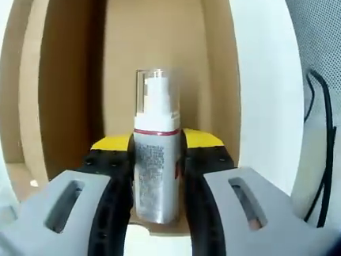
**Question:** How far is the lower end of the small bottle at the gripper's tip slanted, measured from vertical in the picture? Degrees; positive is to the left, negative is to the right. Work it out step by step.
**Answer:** Ends: lower <155, 223>; upper <157, 69>
Result: 1

